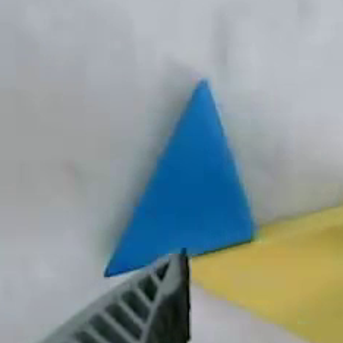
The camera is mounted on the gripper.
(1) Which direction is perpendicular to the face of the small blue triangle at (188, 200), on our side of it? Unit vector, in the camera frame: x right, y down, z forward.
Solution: x=-0.17, y=0.27, z=-0.95
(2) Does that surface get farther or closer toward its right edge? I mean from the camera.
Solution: closer
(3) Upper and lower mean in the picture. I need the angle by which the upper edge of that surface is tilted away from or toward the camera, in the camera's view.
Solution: toward by 18°
